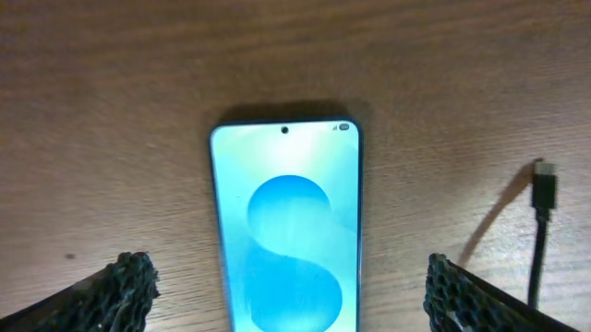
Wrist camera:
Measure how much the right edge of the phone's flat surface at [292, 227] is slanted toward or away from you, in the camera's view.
Away by 1 degree.
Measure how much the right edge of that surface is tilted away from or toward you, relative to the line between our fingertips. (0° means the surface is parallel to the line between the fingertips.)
Away by 2 degrees.
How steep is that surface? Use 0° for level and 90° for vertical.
1 degree.
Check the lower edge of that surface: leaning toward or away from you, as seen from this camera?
Away.
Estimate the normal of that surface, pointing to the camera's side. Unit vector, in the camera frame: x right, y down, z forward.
[0.03, 0.25, -0.97]
